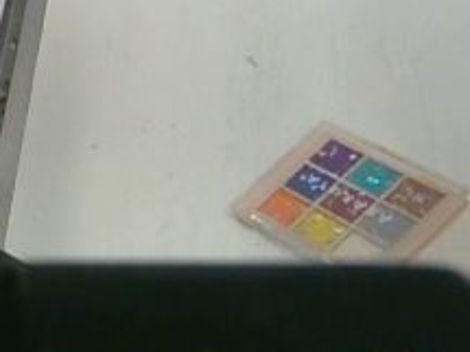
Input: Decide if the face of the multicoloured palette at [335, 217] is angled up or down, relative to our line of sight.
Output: up
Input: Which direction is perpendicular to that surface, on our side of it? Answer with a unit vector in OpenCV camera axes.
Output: [-0.13, -0.57, -0.81]
